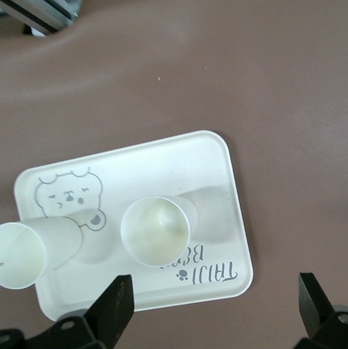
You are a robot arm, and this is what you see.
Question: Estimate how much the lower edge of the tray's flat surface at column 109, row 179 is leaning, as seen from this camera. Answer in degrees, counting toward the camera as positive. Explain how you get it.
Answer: Normal (right, down, forward): (-0.31, 0.04, -0.95)
Result: -4

